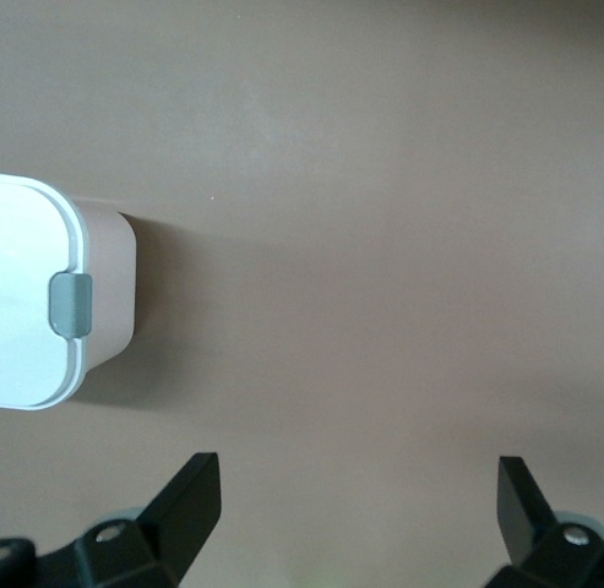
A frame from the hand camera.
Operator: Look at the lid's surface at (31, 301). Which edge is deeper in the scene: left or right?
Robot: The left edge.
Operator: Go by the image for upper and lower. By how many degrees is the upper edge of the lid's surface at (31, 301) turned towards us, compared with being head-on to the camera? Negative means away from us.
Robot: 7
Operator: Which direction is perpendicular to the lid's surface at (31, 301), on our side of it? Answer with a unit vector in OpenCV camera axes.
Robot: [-0.15, 0.08, -0.99]
